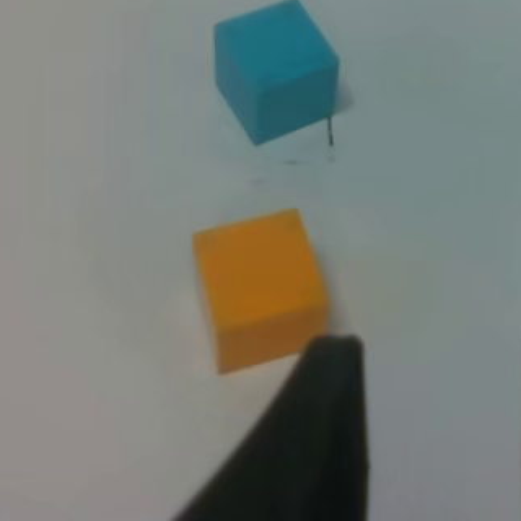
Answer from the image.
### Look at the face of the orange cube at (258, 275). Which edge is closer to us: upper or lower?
lower

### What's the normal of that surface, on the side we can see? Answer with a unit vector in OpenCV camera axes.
(0.01, -0.47, -0.88)

